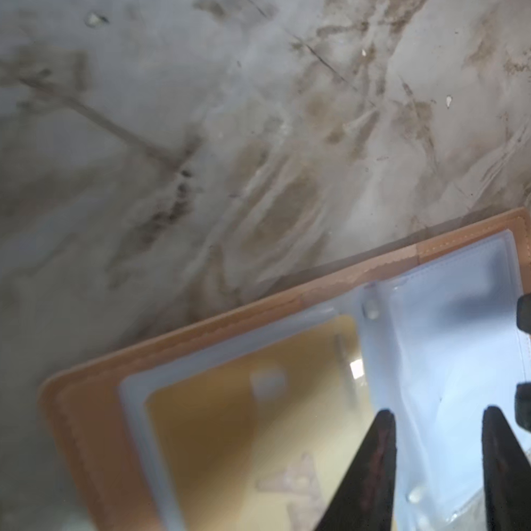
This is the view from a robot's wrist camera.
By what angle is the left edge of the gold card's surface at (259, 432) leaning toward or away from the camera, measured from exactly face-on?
Toward the camera by 9°
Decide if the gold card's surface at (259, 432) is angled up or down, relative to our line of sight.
Down
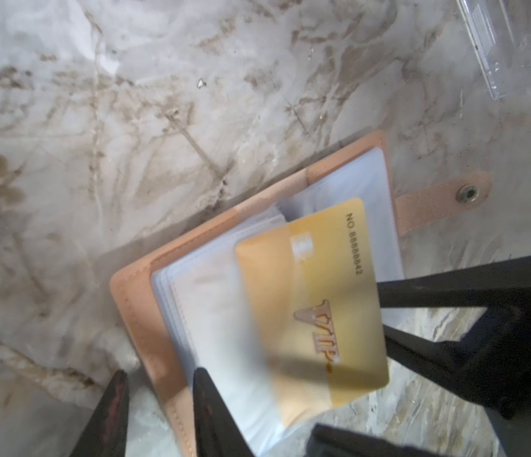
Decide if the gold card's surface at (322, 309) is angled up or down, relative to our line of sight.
Down
